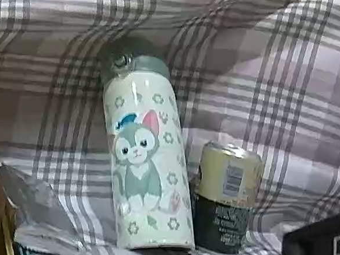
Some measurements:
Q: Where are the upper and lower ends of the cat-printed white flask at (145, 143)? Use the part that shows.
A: (129, 37) and (155, 251)
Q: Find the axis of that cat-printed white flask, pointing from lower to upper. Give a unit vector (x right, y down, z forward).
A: (-0.10, -0.90, 0.41)
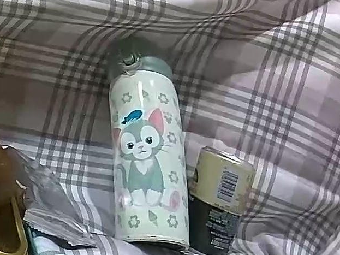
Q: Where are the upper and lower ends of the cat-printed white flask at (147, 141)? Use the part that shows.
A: (136, 37) and (149, 247)
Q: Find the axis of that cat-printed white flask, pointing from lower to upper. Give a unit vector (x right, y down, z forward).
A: (-0.04, -0.90, 0.44)
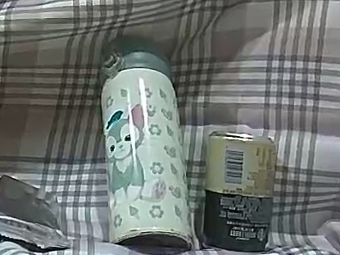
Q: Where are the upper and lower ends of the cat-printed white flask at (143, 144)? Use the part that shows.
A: (130, 37) and (152, 252)
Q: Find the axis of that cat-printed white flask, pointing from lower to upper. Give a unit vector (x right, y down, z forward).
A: (-0.09, -0.84, 0.53)
